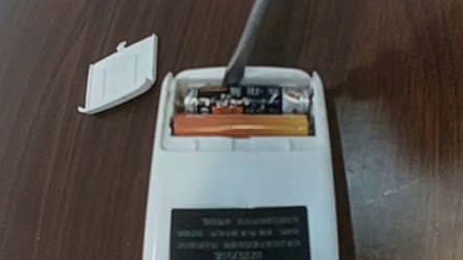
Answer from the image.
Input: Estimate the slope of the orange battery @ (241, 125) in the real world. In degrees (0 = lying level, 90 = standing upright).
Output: 27 deg
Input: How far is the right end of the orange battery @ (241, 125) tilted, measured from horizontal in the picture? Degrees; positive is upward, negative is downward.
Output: 1
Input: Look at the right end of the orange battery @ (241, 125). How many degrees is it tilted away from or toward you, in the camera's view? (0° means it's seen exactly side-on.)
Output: away by 1 deg
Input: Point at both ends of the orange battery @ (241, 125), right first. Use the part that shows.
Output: (309, 125) and (173, 126)
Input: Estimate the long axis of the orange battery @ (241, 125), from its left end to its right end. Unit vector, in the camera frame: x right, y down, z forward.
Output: x=1.00, y=-0.01, z=-0.01
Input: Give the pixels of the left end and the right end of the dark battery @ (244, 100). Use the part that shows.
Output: (179, 101) and (310, 100)
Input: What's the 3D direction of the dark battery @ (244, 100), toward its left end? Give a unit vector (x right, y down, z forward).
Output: x=-1.00, y=0.00, z=0.04
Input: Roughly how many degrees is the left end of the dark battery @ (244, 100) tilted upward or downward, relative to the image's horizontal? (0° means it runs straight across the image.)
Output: 0 deg
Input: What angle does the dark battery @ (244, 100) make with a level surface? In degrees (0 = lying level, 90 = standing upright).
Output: 26 deg
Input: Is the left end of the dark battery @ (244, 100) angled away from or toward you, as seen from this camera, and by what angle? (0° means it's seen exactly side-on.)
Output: 0 deg
